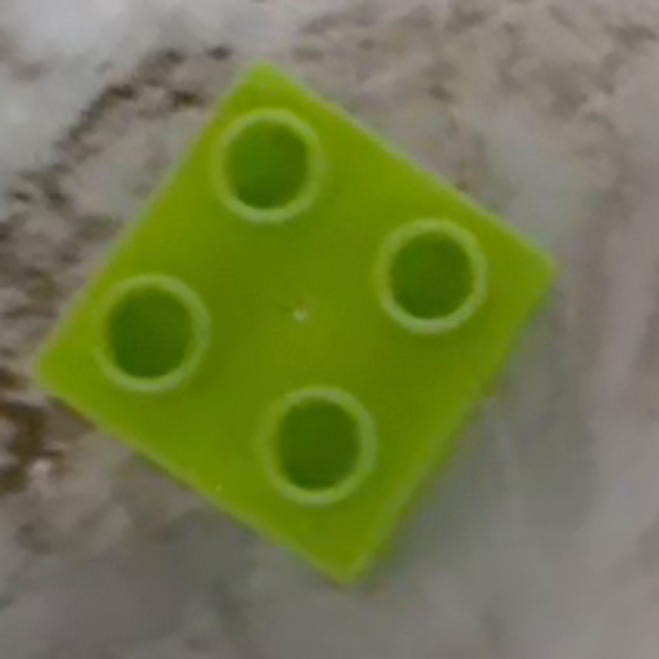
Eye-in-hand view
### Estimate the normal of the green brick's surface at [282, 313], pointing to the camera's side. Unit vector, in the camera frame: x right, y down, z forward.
x=-0.08, y=-0.15, z=-0.99

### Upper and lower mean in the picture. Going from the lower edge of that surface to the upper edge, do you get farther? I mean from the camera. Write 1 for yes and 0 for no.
1

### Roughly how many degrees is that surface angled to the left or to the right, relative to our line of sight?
Left by 6°

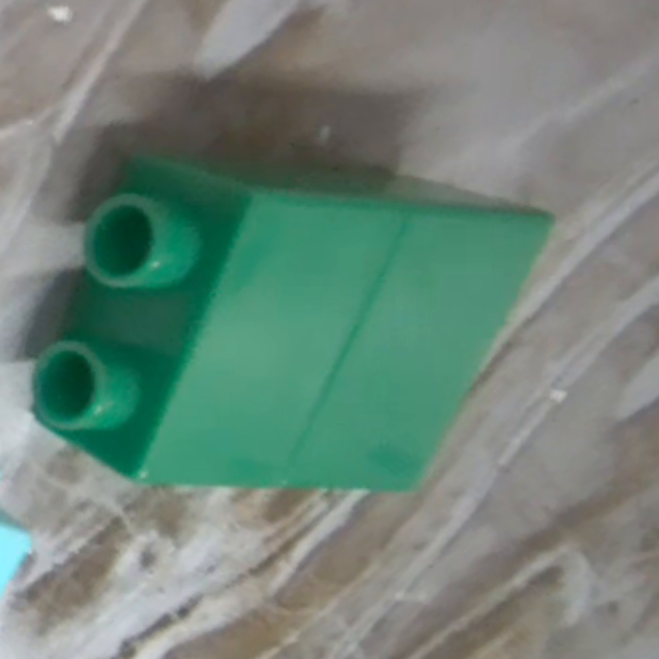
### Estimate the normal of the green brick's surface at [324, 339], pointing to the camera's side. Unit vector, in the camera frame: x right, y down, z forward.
x=0.73, y=0.40, z=-0.56

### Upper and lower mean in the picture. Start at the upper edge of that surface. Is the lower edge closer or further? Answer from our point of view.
Further

